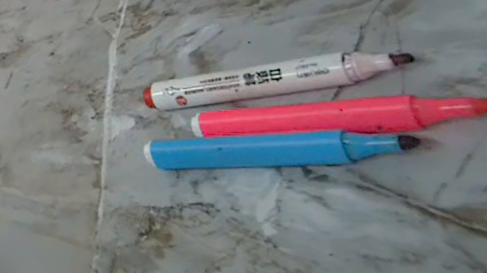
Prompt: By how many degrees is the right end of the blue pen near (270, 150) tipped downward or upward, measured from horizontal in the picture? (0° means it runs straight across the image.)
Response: 3° up

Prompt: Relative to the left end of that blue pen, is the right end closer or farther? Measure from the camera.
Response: closer

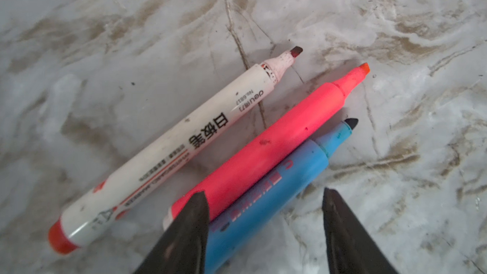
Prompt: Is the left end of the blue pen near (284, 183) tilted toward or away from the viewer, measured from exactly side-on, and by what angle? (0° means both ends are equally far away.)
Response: 6° toward

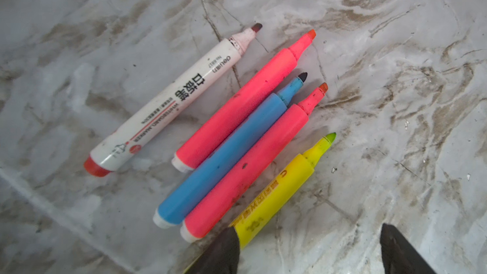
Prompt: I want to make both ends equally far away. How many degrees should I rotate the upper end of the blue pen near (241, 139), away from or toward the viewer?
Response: turn it 5° away from the viewer

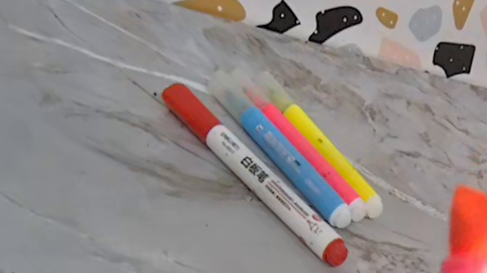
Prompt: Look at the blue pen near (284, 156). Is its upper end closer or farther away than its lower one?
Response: farther away

